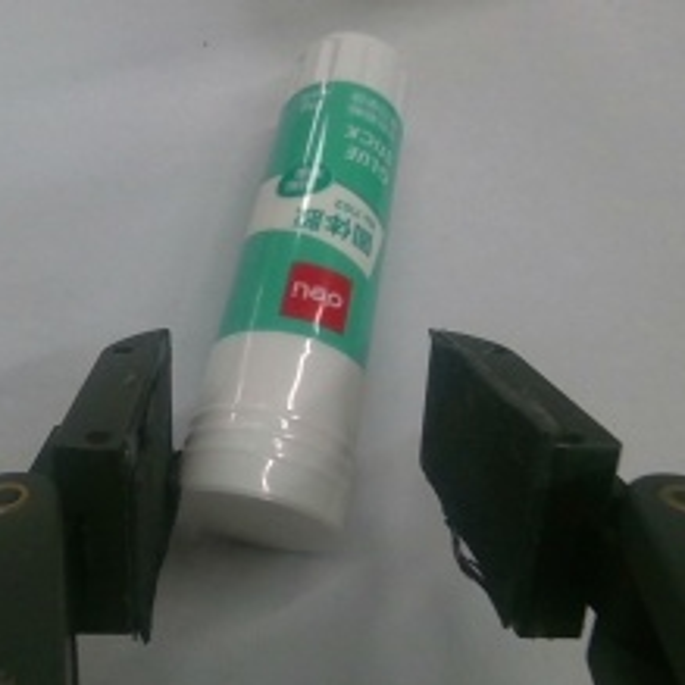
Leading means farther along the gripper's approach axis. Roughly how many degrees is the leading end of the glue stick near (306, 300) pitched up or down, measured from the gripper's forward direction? up by 48 deg
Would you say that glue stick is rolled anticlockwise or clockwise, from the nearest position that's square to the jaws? clockwise
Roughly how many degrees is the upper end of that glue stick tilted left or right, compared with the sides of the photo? right by 11 deg
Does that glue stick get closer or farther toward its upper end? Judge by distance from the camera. farther
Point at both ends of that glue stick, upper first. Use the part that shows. (359, 35) and (257, 543)
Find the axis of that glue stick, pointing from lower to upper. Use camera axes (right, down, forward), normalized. x=0.14, y=-0.87, z=0.47
